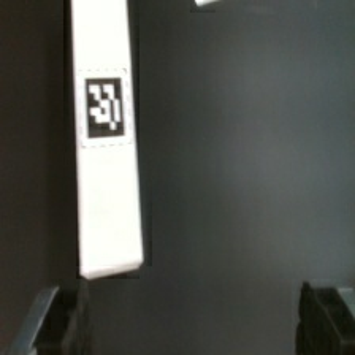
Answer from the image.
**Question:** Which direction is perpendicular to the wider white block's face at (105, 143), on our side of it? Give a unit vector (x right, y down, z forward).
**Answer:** (0.19, -0.26, -0.95)

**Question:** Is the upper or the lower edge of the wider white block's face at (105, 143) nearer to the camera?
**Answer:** Lower.

